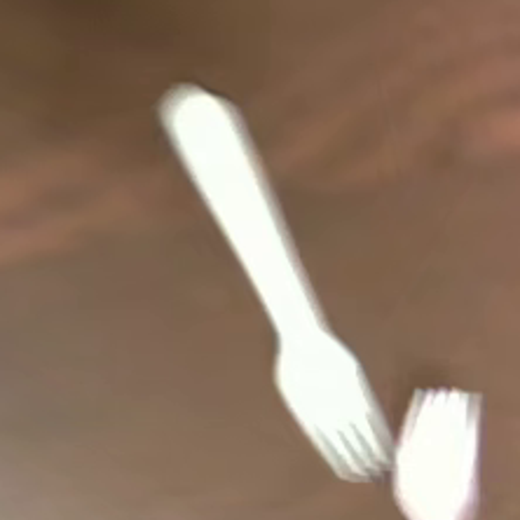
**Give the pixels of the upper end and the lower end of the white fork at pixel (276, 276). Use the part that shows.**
(190, 80) and (365, 480)

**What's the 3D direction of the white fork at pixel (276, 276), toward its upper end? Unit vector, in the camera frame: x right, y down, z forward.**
x=-0.40, y=-0.92, z=-0.03

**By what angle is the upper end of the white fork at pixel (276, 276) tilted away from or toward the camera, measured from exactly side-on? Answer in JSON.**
{"direction": "toward", "degrees": 4}

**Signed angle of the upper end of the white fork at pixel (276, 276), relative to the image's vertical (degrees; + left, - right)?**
24

